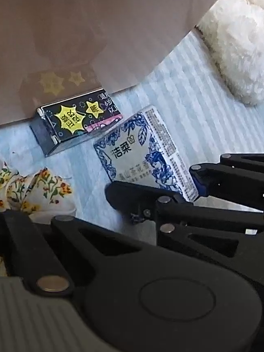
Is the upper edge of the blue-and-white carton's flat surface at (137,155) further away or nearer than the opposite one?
nearer
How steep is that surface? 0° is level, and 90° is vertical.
82 degrees
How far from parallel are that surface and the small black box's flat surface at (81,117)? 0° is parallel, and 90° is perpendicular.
78 degrees
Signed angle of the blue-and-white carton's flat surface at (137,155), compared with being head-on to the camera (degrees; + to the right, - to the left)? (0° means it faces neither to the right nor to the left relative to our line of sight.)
-33
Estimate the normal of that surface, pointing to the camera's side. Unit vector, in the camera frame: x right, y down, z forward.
x=-0.54, y=0.32, z=-0.78
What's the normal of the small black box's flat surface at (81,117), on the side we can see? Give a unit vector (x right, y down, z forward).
x=0.58, y=-0.28, z=-0.77
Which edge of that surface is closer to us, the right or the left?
left
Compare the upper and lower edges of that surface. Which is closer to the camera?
lower
